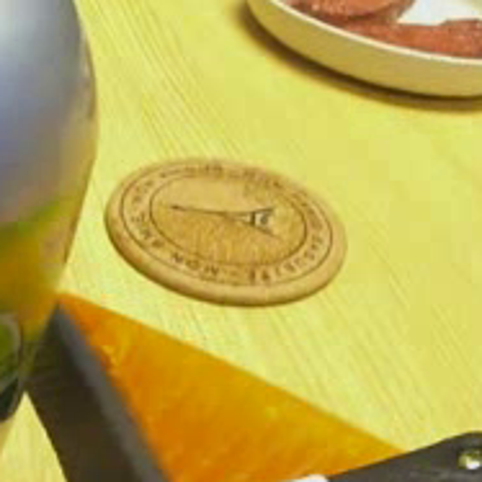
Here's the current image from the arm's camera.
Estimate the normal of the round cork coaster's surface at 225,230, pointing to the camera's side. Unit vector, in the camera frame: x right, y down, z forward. (0.27, -0.73, -0.63)
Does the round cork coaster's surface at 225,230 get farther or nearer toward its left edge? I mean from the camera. nearer
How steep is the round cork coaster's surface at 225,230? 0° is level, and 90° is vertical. 1°
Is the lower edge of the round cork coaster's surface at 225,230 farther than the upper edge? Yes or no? no
